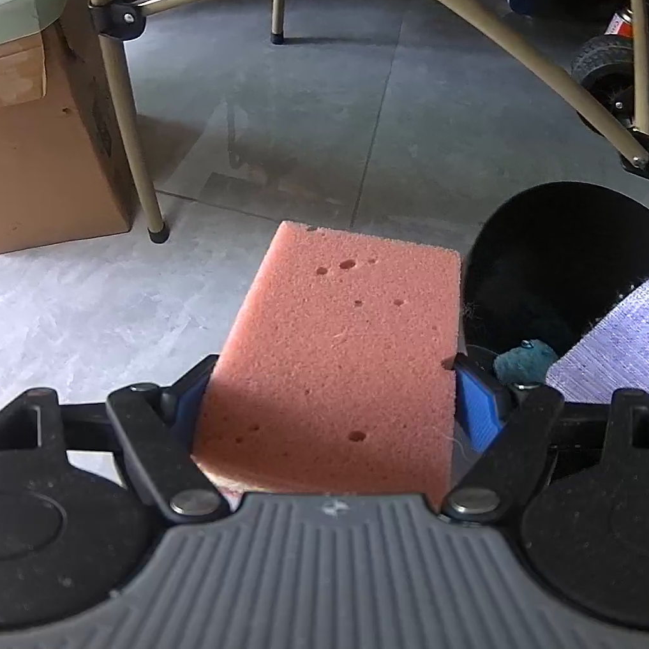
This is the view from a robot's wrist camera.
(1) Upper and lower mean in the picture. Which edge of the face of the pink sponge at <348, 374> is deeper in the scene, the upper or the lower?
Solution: Upper
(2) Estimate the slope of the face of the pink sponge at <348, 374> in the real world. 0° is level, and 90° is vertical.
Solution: 18 degrees
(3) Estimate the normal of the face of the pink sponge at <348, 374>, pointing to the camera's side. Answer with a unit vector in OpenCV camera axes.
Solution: (0.02, -0.63, -0.78)
